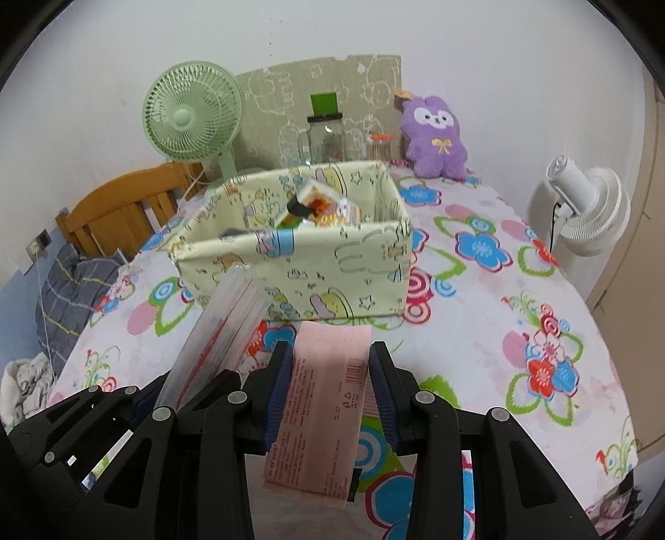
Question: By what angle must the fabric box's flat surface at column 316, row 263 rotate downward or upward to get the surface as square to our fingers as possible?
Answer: turn it 30° upward

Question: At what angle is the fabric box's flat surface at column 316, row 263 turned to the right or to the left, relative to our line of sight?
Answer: 4° to the left

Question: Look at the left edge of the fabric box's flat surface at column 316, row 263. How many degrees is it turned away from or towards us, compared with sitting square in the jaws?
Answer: 1° away from us

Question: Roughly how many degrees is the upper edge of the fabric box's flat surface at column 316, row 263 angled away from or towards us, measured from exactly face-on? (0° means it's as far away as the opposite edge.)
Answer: 41° towards us

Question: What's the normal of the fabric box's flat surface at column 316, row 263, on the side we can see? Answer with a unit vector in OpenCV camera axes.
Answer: (0.00, 0.67, -0.74)

